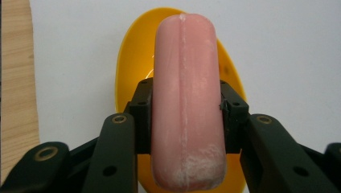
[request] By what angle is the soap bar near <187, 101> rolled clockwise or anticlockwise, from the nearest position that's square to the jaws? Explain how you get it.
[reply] Ends: upper <182, 13>; lower <191, 192>
Axis, lower to upper (right, down, forward): (-0.02, -0.97, 0.26)
Fingers: (0.00, -0.30, 0.95)
Result: anticlockwise by 2 deg
